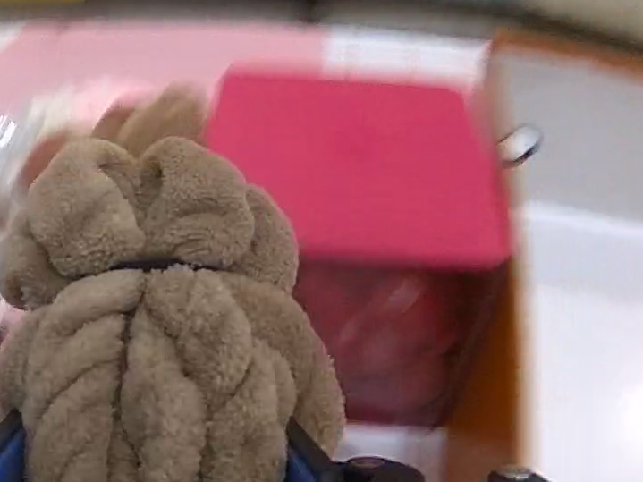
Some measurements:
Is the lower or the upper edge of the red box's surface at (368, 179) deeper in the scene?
the upper edge
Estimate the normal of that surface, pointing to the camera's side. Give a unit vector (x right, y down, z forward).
[0.05, -0.69, -0.72]
